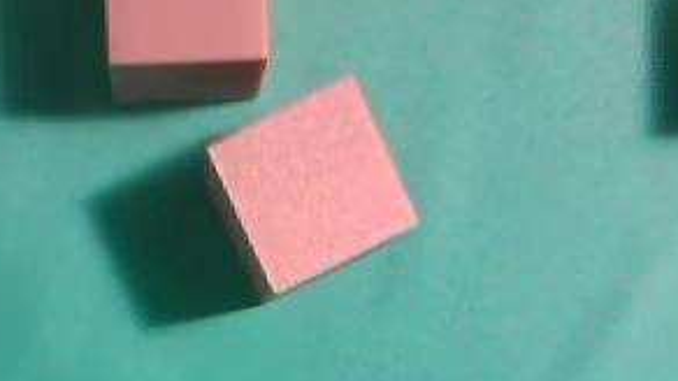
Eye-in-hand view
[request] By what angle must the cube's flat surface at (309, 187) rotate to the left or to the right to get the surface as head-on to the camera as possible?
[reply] turn it 6 degrees to the left
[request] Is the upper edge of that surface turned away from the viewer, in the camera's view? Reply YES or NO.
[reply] YES
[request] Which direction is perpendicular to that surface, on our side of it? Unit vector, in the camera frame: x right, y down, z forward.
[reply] (0.13, -0.21, -0.97)
